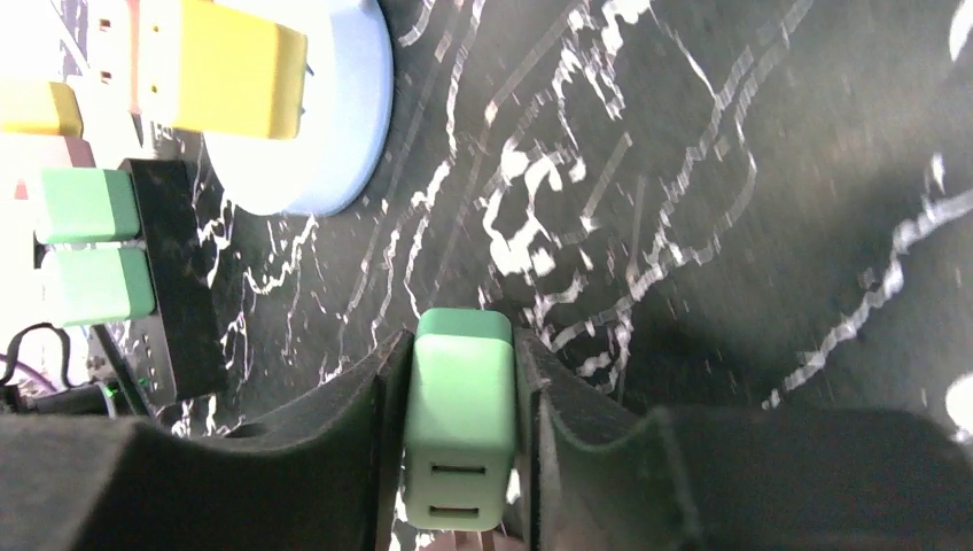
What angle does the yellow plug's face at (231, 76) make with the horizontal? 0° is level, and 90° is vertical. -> 86 deg
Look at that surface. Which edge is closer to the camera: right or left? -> the left edge
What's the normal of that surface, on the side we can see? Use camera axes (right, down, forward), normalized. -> [0.70, 0.34, -0.62]
